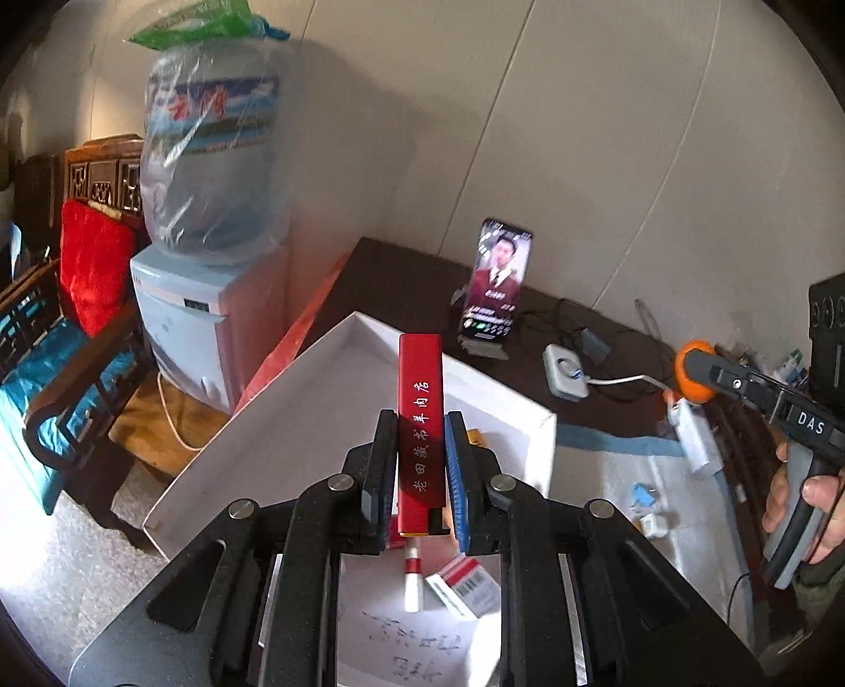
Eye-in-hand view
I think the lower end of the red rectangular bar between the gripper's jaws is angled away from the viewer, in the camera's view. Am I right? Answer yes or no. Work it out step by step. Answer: Ends: lower (423, 536); upper (419, 334)
Axis, upper to lower (right, down, forward): (0.02, 0.87, -0.50)
Result: no
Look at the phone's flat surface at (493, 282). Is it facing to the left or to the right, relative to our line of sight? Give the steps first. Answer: Normal (right, down, forward): (0.18, 0.25, -0.95)
Result: to the right
